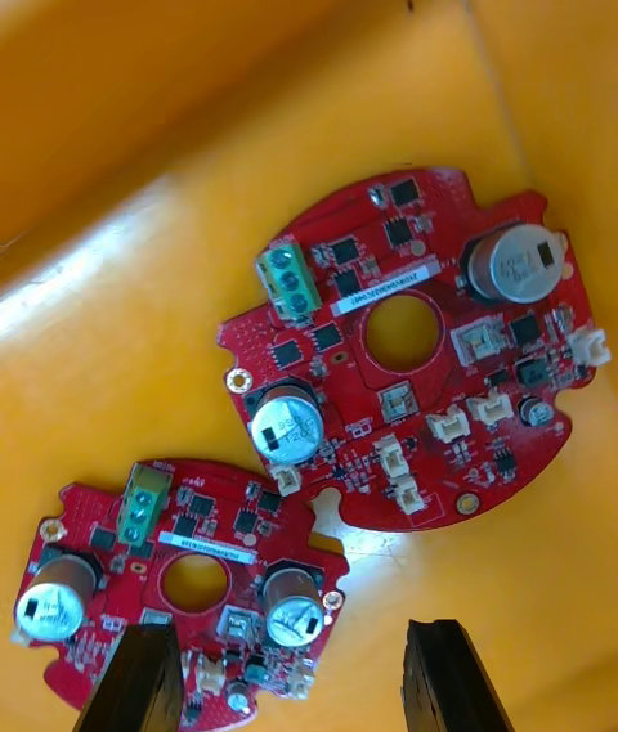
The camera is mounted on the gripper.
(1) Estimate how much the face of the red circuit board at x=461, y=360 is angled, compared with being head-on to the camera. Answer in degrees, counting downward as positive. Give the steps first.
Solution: Normal (right, down, forward): (0.03, 0.15, -0.99)
Result: 8
